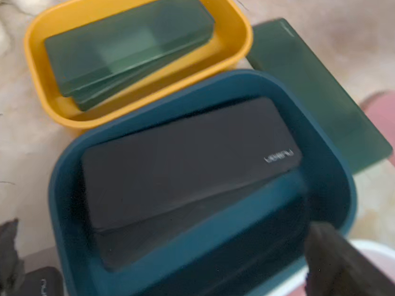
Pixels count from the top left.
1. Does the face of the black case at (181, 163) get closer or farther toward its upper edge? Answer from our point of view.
farther
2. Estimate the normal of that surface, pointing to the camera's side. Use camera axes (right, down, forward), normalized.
(0.12, -0.39, -0.91)
